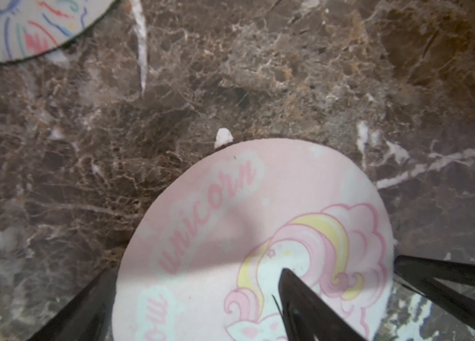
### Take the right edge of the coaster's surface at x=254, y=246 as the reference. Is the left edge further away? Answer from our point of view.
No

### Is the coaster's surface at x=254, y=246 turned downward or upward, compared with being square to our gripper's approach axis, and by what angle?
18 degrees up

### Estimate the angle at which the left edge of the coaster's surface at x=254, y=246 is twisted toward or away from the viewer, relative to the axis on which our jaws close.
10 degrees toward

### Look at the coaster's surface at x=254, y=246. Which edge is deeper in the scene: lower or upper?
Lower

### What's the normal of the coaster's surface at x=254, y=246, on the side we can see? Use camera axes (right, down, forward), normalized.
[0.37, 0.16, -0.91]

